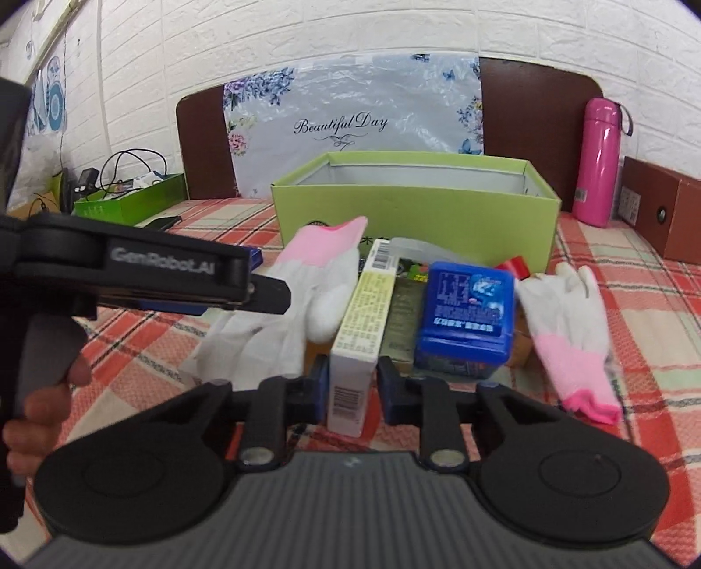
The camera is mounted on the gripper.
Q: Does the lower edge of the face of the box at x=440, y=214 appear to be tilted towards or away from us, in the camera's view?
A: away from us
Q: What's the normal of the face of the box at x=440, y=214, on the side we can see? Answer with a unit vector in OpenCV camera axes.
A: [-0.31, 0.56, -0.77]
